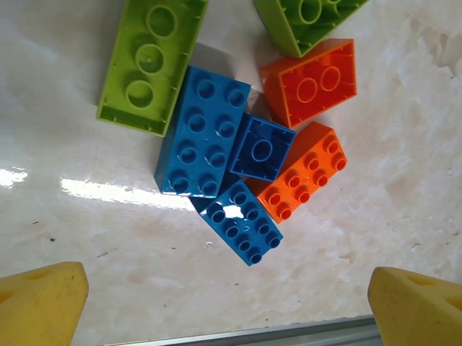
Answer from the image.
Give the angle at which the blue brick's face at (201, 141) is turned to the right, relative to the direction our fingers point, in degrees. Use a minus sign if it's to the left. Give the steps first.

Normal (right, down, forward): [0.40, 0.39, -0.83]
Fingers: [-0.01, -0.43, 0.90]
Result: 23

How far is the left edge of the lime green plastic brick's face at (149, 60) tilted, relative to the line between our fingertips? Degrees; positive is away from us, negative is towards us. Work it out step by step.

Normal (right, down, forward): [0.43, 0.42, -0.80]
Line between the fingertips: [1.00, 0.01, 0.01]
Result: -25

